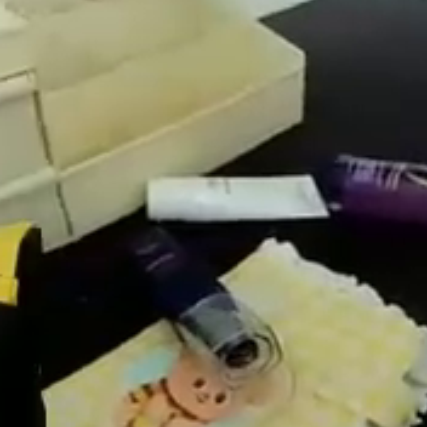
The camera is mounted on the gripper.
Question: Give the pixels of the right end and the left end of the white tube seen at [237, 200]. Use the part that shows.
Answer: [328, 196] and [146, 199]

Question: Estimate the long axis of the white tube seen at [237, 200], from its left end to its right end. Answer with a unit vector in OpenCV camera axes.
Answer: x=0.98, y=-0.02, z=0.20

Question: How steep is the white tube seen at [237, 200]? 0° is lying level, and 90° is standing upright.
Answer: 11 deg

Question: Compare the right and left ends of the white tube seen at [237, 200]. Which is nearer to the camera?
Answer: the left end

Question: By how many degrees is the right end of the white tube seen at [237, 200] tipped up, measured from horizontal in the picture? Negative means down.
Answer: 1

